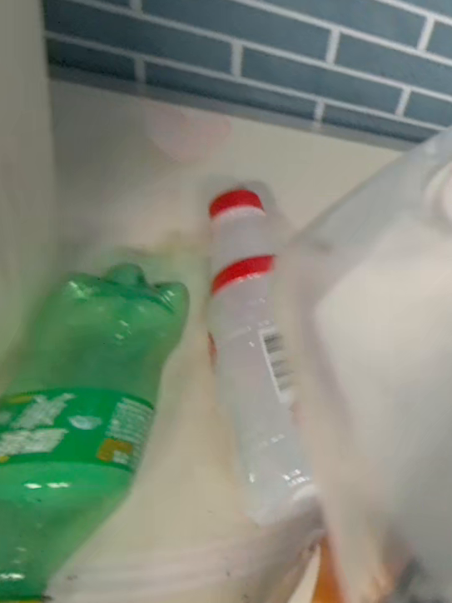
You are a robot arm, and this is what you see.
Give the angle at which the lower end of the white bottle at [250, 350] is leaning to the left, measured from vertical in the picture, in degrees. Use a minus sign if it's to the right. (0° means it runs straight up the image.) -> -9
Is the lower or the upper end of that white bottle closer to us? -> the lower end
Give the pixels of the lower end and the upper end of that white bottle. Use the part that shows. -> [276, 521] and [226, 190]
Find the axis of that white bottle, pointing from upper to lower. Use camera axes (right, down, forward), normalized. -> [0.15, 0.81, -0.56]
